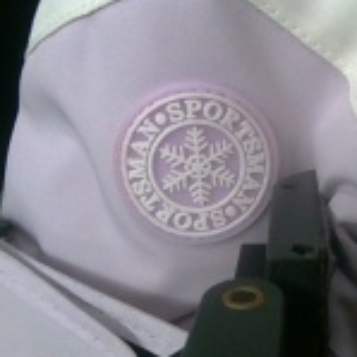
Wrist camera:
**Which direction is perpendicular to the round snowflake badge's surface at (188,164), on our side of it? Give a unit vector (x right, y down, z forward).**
x=-0.25, y=0.06, z=-0.97

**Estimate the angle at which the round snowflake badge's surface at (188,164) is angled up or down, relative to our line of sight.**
down by 2°

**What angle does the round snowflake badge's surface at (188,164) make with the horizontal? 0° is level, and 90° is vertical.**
44°

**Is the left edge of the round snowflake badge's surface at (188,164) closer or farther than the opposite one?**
farther

